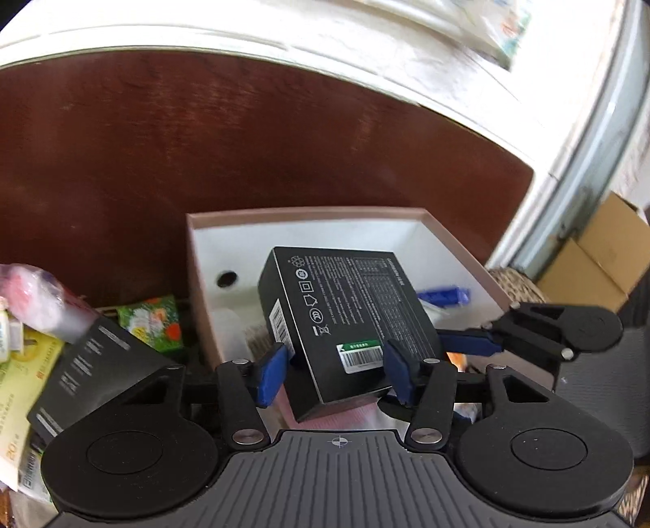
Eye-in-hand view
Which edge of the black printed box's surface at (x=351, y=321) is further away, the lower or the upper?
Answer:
Upper
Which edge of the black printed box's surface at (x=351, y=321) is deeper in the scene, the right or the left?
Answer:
Right
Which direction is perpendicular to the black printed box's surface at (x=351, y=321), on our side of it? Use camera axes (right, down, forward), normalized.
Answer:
(0.37, -0.60, -0.71)
